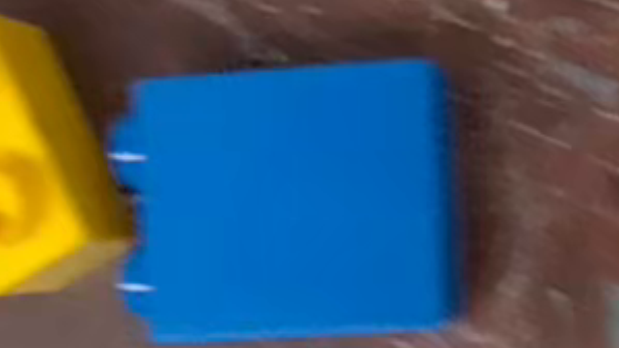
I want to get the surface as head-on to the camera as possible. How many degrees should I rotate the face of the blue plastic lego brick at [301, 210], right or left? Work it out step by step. Normal (right, down, forward): (-0.25, -0.04, -0.97)
Result: turn it right by 15 deg
